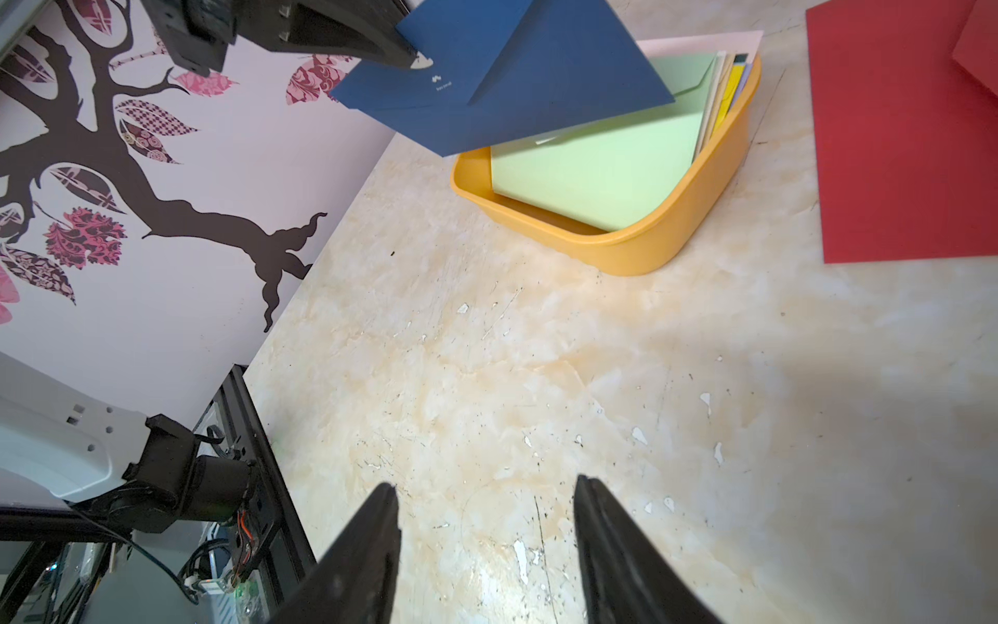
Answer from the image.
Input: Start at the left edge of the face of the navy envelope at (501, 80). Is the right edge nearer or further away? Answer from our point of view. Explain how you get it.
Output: Normal (right, down, forward): x=-0.24, y=0.97, z=-0.05
Result: nearer
